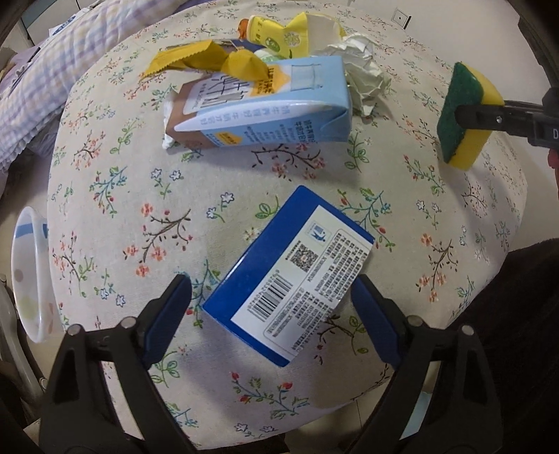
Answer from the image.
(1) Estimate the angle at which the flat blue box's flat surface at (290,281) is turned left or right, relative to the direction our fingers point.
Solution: Left by 1 deg
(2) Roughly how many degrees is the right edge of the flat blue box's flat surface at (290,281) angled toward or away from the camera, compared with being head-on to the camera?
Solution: Away by 5 deg
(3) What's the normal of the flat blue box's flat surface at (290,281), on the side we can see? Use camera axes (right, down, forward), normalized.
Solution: [0.04, -0.27, -0.96]
